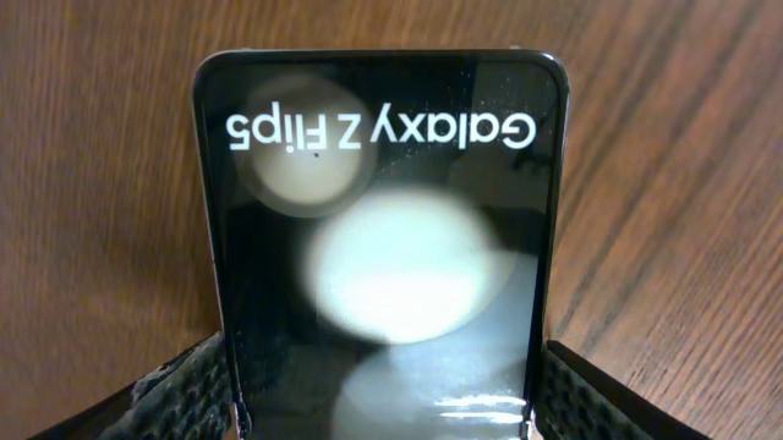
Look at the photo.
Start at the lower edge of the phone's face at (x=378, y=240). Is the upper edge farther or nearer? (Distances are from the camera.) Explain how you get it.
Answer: Normal (right, down, forward): [0.01, 0.27, -0.96]
Result: Nearer.
